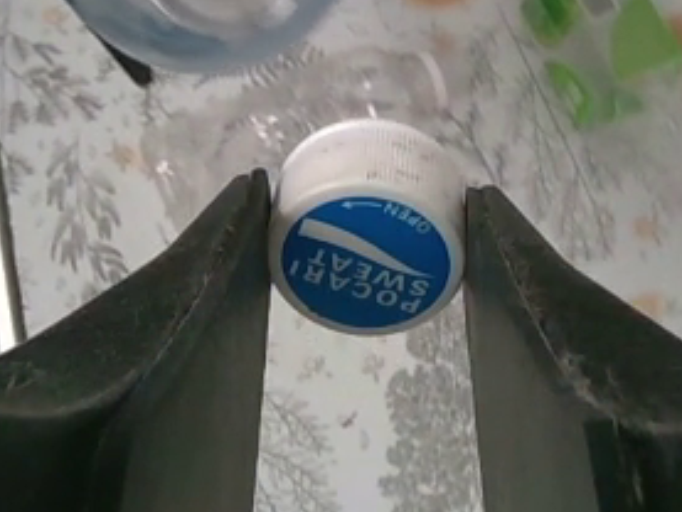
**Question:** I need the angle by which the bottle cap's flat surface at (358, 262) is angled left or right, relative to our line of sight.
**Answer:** 4 degrees left

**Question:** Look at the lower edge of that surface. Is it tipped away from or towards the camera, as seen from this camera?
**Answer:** away

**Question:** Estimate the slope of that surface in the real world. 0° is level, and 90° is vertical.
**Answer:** 51 degrees

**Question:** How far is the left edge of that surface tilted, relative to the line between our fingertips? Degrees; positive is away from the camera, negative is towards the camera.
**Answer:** 2

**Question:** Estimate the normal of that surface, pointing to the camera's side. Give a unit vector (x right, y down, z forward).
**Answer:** (-0.08, 0.57, -0.82)

